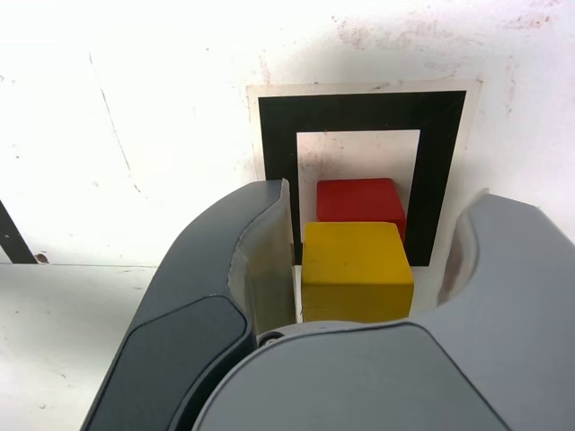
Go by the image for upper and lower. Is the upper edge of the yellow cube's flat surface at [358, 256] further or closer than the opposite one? further
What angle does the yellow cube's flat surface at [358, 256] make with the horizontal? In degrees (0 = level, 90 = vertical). 87°
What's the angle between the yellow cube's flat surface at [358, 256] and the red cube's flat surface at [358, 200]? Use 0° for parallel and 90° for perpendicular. 1°
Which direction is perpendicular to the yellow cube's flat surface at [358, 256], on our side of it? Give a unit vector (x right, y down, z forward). (-0.06, -0.81, -0.58)
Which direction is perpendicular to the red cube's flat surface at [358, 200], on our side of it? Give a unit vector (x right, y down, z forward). (-0.07, -0.82, -0.56)
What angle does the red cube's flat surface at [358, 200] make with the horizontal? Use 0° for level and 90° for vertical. 88°
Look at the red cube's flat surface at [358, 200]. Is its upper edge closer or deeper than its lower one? deeper
